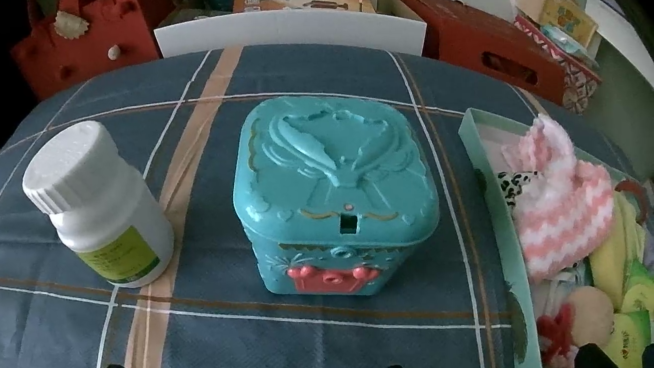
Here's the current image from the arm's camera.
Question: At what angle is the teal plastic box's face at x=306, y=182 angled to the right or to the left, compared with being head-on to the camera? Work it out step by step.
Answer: Normal (right, down, forward): x=0.09, y=-0.59, z=-0.80
Result: right by 2°

